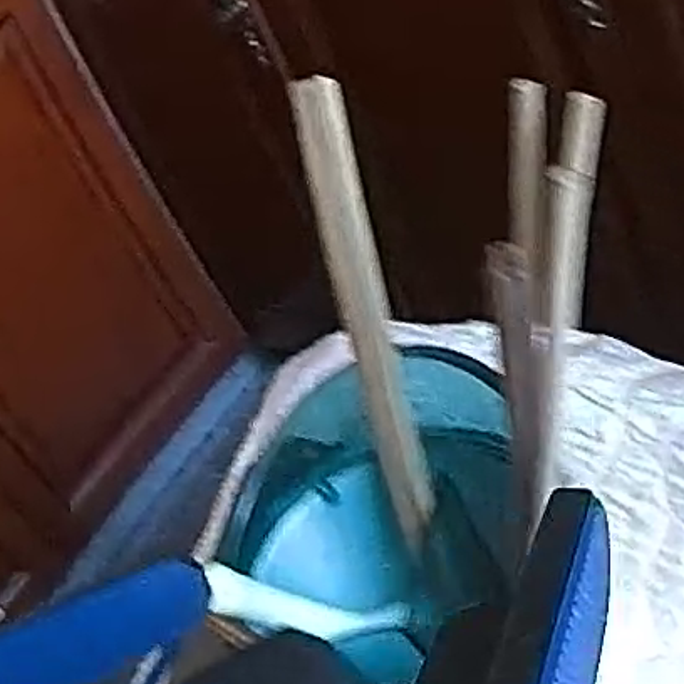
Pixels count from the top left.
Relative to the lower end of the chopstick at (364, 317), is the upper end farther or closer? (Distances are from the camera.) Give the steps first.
Ends: upper (314, 76); lower (429, 555)
Axis, lower to upper (right, down, forward): (-0.24, -0.94, -0.25)
Result: closer

